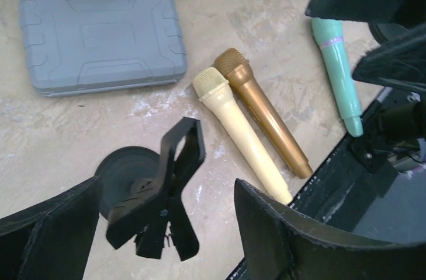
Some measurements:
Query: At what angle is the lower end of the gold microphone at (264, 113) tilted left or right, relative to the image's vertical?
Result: 34° right
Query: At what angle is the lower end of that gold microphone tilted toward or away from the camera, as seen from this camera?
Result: 16° away
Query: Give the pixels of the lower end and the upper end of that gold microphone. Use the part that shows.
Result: (307, 177) and (223, 52)
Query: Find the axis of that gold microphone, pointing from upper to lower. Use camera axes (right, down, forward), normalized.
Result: (0.57, 0.79, 0.23)
